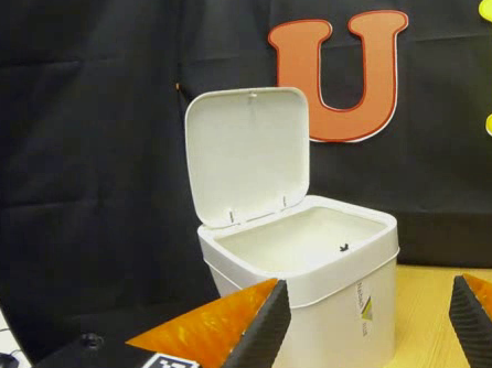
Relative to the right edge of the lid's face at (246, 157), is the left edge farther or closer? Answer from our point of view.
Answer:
closer
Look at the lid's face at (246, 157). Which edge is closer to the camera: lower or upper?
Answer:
upper
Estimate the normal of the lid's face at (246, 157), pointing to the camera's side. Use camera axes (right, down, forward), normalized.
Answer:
(0.56, 0.23, -0.80)
